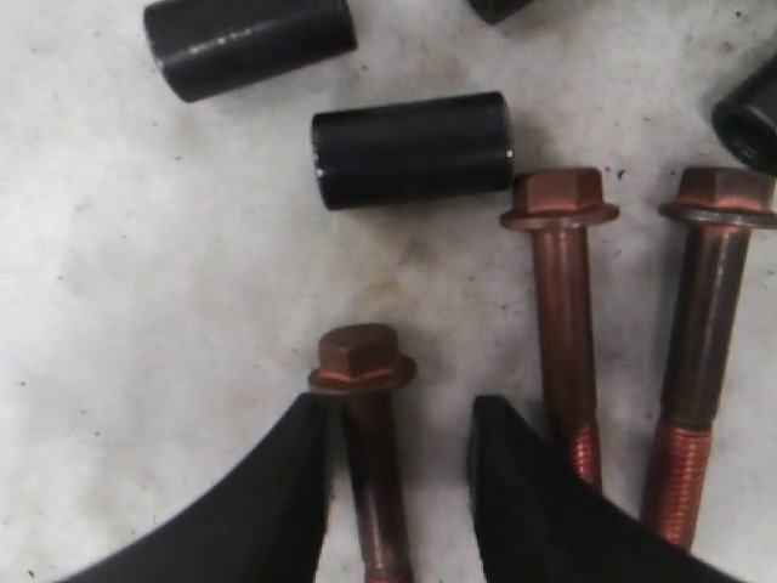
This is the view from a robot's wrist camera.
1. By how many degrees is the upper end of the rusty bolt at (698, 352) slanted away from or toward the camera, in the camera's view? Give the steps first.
Ends: upper (731, 168); lower (665, 541)
Axis, lower to upper (right, down, forward): [0.06, -0.96, -0.26]
Result: toward the camera by 18 deg
